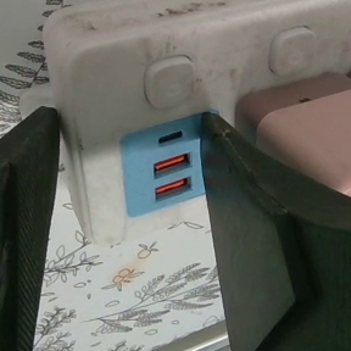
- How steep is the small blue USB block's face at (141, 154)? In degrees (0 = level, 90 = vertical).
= 1°
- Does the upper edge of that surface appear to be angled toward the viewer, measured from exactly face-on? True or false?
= true
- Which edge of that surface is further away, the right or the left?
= right
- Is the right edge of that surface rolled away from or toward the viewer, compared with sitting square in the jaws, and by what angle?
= 20° away
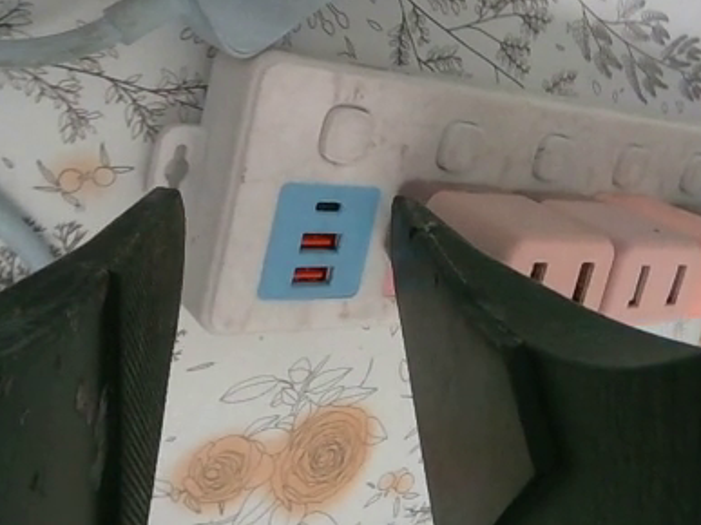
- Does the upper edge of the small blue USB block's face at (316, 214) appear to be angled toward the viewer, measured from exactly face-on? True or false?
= true
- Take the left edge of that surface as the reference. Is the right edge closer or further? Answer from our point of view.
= further
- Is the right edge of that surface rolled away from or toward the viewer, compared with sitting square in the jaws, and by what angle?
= 29° away
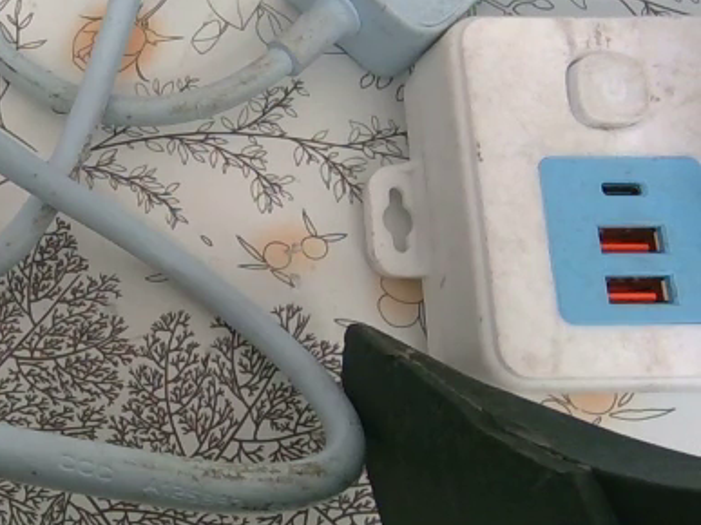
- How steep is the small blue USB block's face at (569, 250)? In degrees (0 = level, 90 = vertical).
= 1°
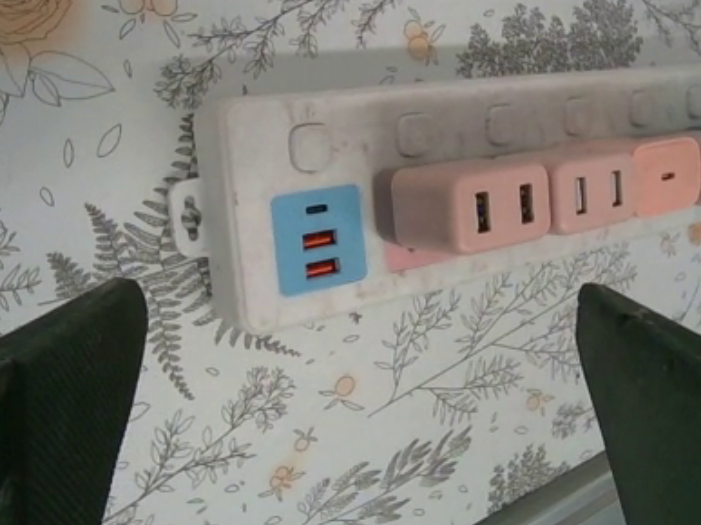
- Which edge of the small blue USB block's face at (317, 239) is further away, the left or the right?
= right
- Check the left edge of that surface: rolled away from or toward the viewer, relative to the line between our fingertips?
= toward
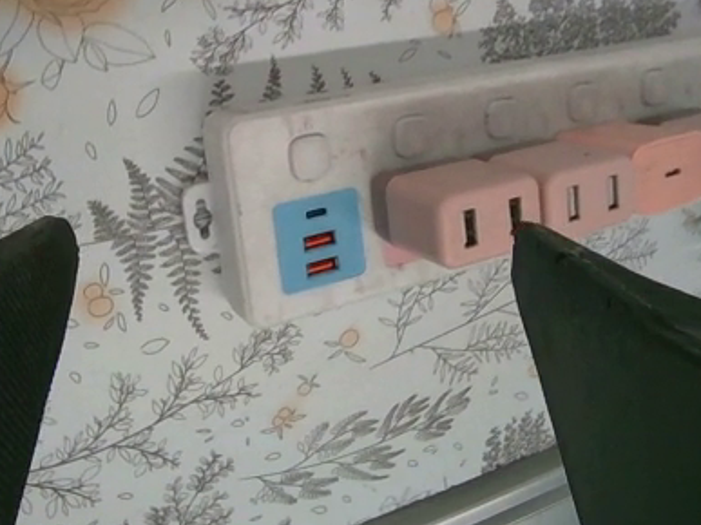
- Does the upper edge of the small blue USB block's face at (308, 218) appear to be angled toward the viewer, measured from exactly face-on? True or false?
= true
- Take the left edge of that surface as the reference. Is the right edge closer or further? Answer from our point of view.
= further
